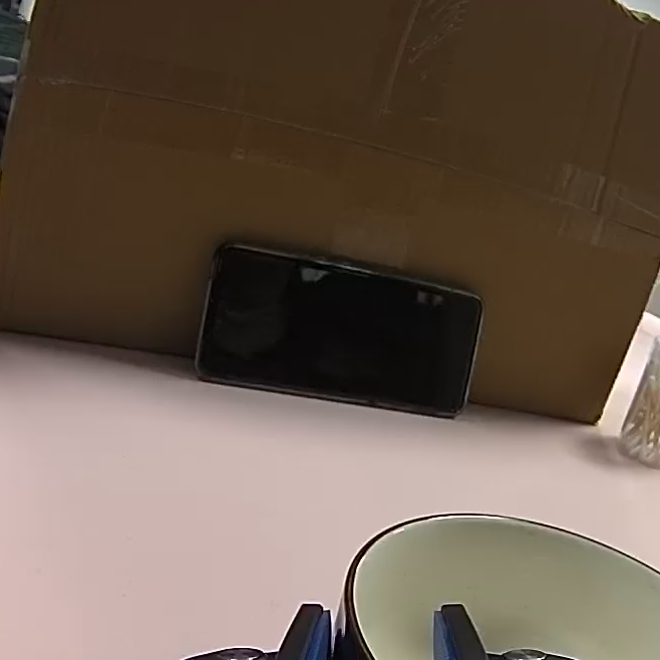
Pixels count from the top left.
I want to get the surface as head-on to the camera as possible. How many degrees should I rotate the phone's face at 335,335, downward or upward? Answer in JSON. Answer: {"turn": "up", "degrees": 4}
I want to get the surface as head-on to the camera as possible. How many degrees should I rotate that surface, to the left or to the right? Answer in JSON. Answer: {"turn": "left", "degrees": 15}
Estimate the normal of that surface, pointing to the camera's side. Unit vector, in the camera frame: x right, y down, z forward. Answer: x=0.25, y=0.06, z=-0.97
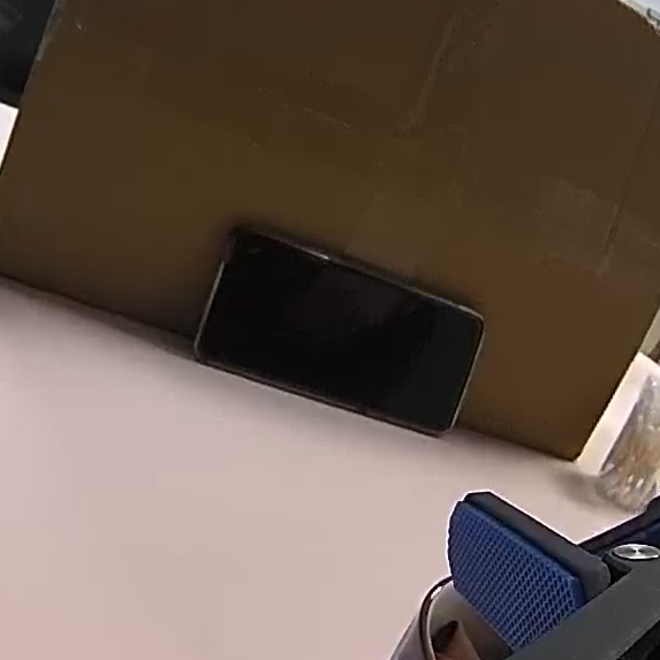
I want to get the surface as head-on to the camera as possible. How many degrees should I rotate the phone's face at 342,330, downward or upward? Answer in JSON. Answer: {"turn": "up", "degrees": 7}
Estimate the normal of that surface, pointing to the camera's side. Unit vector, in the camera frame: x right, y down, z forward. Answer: x=0.32, y=0.11, z=-0.94
